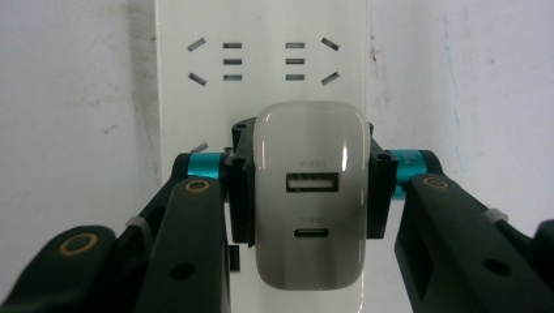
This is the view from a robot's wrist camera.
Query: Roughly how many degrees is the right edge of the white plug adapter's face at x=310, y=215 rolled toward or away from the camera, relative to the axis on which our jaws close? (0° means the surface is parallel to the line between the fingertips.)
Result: 1 deg toward the camera
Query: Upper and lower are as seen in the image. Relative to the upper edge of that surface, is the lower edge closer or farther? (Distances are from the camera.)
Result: farther
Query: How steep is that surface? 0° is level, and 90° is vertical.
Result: 3 deg
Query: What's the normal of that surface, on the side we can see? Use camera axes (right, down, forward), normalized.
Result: (-0.01, 0.14, -0.99)
